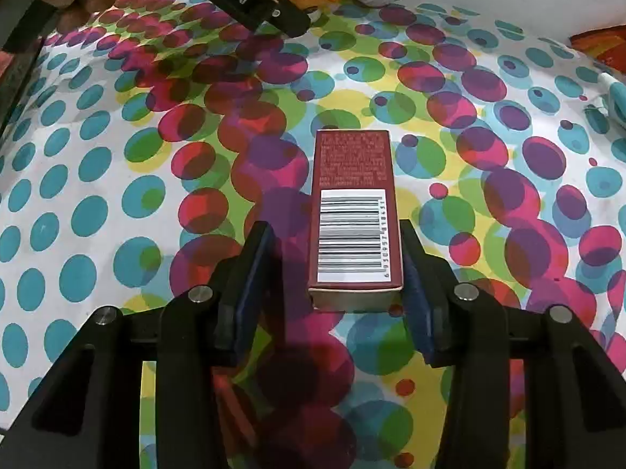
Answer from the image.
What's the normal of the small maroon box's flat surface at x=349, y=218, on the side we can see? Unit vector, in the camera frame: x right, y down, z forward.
x=-0.07, y=-0.42, z=-0.90

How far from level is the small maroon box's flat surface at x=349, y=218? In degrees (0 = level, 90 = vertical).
2°

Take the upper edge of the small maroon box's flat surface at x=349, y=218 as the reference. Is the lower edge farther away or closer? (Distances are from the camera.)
Closer

